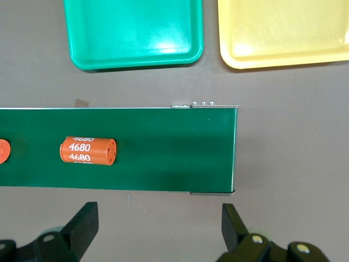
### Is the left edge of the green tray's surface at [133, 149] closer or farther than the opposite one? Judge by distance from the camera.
Farther

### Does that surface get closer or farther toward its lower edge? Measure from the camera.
Farther

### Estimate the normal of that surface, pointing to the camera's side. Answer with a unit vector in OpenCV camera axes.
[-0.08, 0.15, -0.99]

